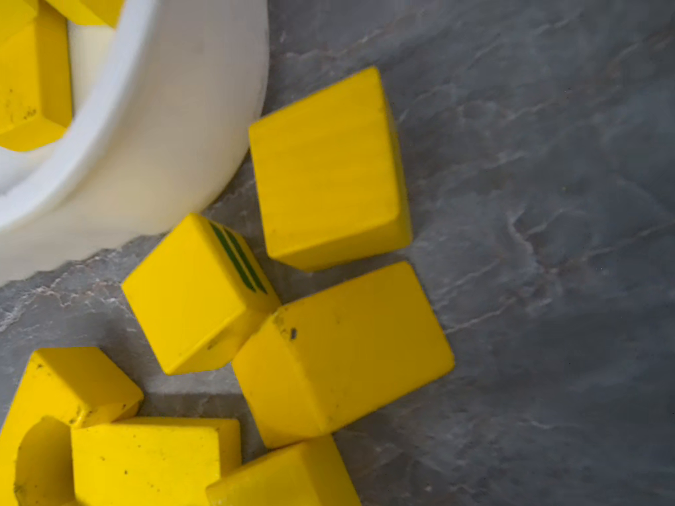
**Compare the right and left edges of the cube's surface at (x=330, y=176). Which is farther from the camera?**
the left edge

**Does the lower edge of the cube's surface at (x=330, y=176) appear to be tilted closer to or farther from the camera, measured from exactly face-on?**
closer to the camera

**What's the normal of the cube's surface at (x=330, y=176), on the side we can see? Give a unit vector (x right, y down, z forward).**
x=-0.23, y=-0.15, z=-0.96

